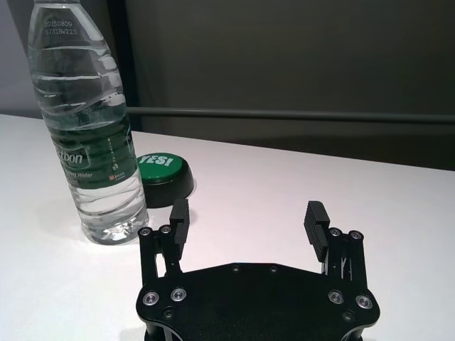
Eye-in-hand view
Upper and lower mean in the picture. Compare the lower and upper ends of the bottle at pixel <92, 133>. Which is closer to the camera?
Upper

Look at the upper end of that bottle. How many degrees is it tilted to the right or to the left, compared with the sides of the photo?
Left by 15°

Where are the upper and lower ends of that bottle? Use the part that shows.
<56, 0> and <122, 242>

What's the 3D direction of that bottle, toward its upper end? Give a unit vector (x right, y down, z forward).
x=0.00, y=-0.86, z=-0.51

